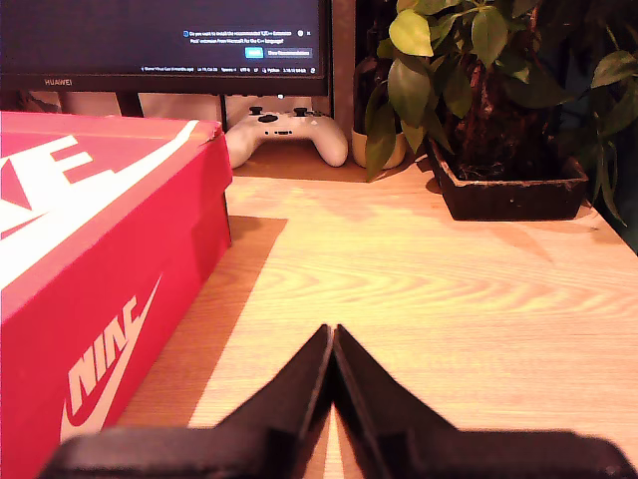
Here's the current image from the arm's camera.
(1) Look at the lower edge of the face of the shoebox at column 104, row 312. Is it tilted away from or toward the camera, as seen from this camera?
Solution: away
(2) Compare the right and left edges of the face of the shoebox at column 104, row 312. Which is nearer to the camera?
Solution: left
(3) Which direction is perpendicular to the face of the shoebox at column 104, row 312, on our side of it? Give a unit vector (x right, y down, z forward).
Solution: [0.98, 0.13, -0.13]
